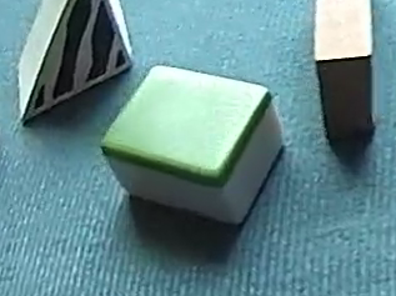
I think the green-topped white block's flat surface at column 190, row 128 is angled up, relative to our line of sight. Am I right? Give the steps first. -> Normal (right, down, forward): x=-0.33, y=-0.61, z=-0.72
Result: yes
